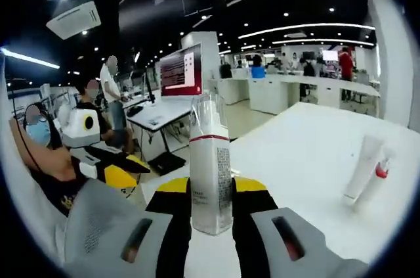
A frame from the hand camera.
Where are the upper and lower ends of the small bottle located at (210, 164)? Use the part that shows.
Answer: (207, 92) and (214, 235)
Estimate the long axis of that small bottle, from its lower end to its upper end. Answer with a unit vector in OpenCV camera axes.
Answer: [-0.05, -0.98, 0.19]
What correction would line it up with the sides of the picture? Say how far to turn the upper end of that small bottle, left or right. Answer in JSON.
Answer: {"turn": "right", "degrees": 3}
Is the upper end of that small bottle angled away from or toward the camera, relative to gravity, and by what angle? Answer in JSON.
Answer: {"direction": "away", "degrees": 38}
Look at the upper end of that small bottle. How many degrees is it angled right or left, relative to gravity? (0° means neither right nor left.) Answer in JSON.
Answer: {"direction": "right", "degrees": 10}
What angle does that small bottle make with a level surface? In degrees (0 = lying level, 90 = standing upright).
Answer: 51°
